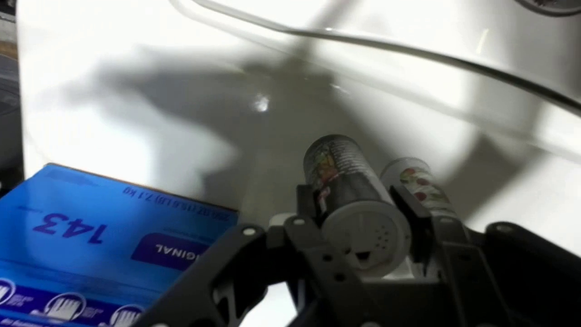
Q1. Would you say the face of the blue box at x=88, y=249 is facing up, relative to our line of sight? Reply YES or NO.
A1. YES

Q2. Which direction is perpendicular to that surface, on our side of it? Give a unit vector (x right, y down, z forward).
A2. (0.35, -0.83, -0.44)

